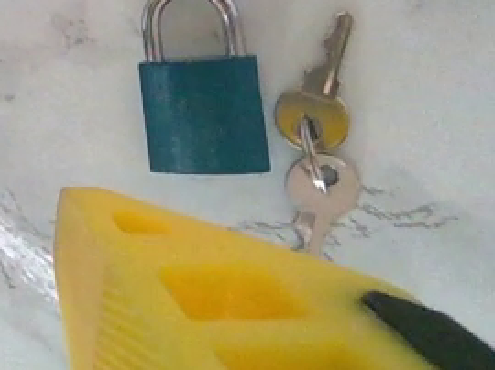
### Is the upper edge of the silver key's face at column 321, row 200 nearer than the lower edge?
Yes

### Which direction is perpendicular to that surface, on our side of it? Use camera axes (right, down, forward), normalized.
[0.00, 0.32, -0.95]

